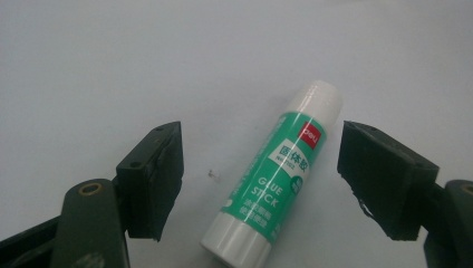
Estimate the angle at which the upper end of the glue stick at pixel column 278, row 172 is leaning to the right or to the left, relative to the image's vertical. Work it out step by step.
Ends: upper column 327, row 83; lower column 226, row 264
Result: 29 deg to the right

